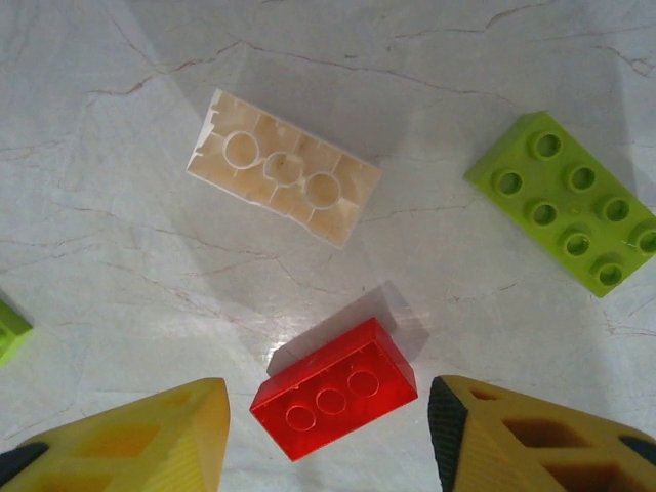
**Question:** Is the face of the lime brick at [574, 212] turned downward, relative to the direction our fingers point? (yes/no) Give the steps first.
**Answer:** Normal (right, down, forward): (-0.11, 0.23, -0.97)
Fingers: (-0.01, -0.44, 0.90)
Result: No

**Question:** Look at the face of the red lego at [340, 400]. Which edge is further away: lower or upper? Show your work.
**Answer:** Normal (right, down, forward): (-0.13, 0.24, -0.96)
Result: Lower

